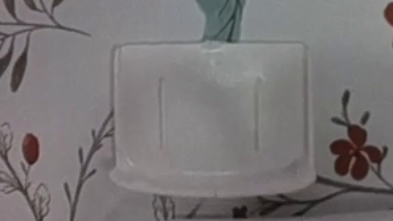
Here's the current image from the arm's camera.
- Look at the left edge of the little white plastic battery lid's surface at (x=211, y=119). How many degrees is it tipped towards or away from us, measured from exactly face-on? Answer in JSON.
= {"direction": "away", "degrees": 9}
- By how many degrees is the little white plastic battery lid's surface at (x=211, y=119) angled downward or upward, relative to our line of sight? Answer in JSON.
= {"direction": "down", "degrees": 4}
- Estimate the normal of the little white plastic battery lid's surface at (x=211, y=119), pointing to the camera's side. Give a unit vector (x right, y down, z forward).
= x=-0.18, y=0.04, z=-0.98
